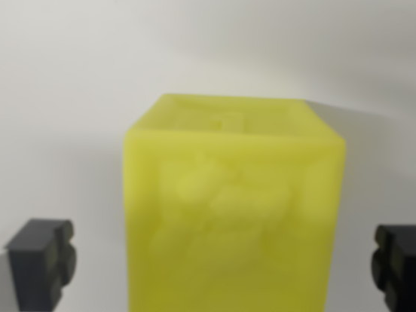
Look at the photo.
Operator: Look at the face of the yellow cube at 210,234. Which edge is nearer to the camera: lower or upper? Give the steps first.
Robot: Normal (right, down, forward): (-0.02, 0.34, -0.94)
Result: The upper edge.
